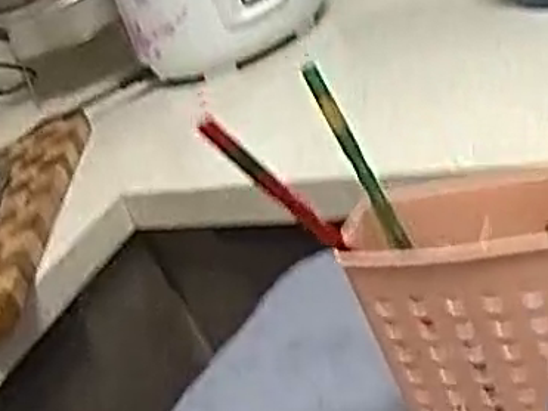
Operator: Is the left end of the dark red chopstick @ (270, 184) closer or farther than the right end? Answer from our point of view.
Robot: Closer.
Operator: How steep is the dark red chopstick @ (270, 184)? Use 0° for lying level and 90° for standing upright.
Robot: 68 deg.
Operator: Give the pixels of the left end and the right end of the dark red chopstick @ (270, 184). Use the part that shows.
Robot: (200, 119) and (342, 248)
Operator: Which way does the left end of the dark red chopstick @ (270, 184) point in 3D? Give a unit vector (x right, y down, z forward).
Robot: (-0.70, -0.60, -0.38)
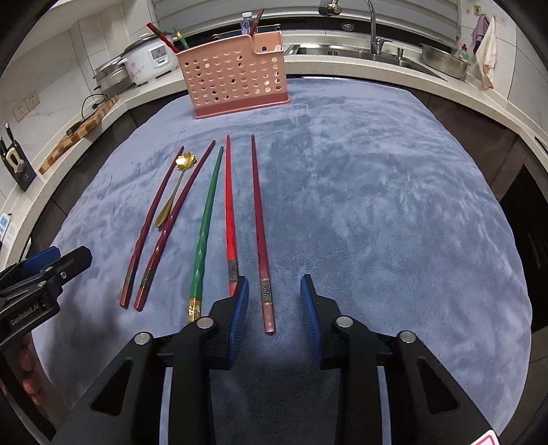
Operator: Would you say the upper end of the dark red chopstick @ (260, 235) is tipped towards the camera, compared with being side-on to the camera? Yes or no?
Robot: No.
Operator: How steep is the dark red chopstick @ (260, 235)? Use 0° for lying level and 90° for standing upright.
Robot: 0 deg.
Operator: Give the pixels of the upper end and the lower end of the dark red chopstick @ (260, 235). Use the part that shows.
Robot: (252, 135) and (271, 335)
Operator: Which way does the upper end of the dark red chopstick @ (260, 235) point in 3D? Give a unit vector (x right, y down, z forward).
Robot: (-0.11, -0.79, 0.61)
